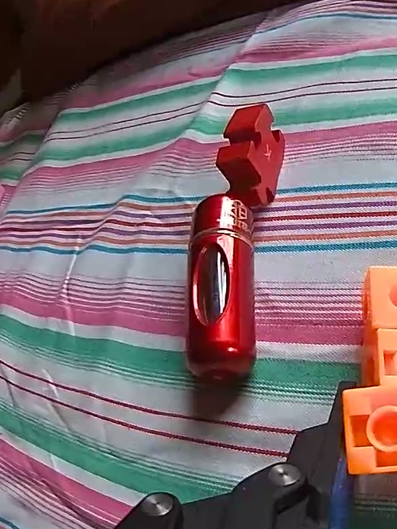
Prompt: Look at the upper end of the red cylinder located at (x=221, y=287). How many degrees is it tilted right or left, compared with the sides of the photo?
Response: 1° left

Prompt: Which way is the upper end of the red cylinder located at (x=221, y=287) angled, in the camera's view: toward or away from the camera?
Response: away from the camera

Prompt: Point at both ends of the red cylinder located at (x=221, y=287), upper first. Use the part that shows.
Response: (x=223, y=195) and (x=225, y=379)

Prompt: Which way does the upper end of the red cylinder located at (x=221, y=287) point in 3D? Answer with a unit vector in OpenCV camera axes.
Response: [0.03, -0.87, 0.49]

